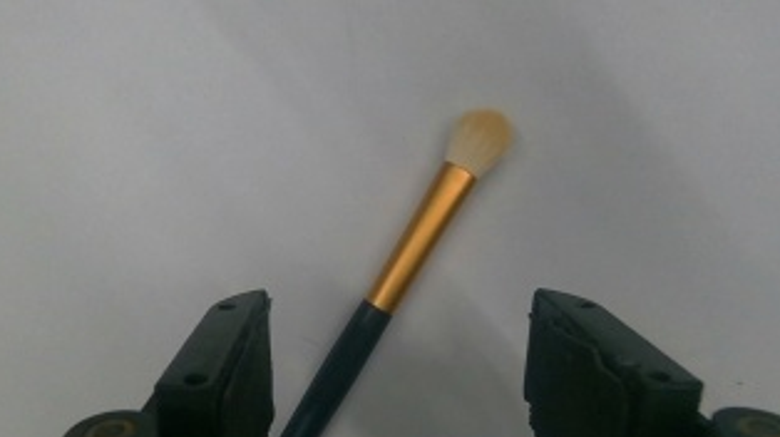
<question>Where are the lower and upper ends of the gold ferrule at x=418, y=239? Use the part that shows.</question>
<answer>x=377, y=308 and x=461, y=167</answer>
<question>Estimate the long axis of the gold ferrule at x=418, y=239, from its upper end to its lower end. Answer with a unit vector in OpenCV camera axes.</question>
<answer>[-0.51, 0.86, -0.04]</answer>
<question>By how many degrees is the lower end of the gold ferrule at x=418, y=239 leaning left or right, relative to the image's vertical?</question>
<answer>31° left.</answer>
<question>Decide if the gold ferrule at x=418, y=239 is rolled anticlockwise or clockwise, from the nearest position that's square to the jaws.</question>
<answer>Clockwise.</answer>
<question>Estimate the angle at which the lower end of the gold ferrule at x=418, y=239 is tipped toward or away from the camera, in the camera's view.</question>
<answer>2° toward.</answer>
